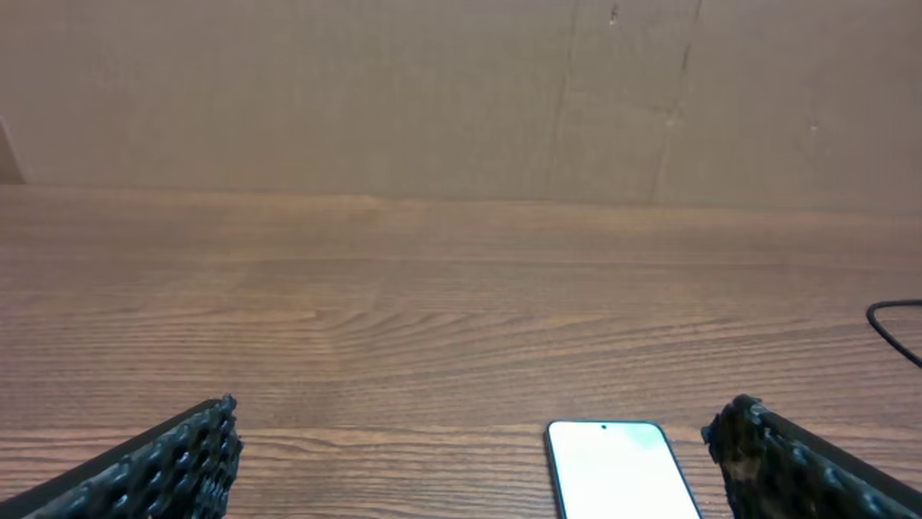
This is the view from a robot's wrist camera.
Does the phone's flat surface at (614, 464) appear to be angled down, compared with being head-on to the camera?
no
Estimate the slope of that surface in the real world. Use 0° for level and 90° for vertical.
1 degree
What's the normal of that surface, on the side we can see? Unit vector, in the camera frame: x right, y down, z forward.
[0.05, -0.85, -0.52]
